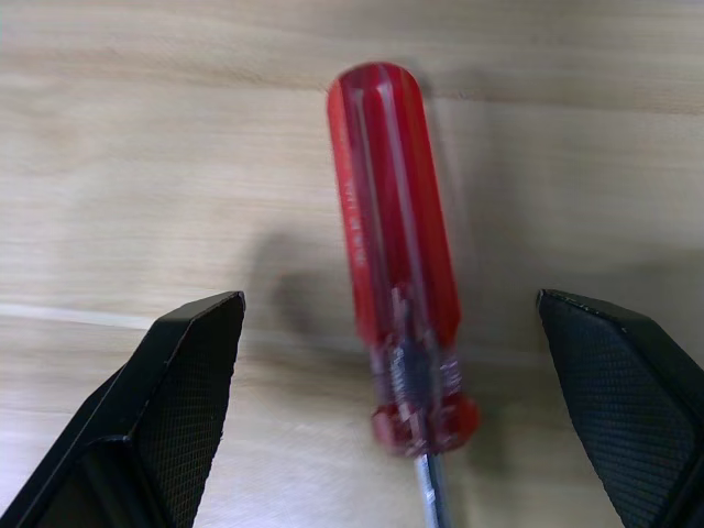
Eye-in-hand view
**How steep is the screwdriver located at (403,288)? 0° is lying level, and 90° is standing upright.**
2°

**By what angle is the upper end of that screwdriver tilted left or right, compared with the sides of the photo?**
10° left

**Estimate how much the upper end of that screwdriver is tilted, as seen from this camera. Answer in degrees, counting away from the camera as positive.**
11

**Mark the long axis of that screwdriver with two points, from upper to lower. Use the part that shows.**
(364,64) and (444,527)

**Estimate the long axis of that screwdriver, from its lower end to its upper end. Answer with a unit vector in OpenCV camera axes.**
[-0.14, -0.96, 0.22]

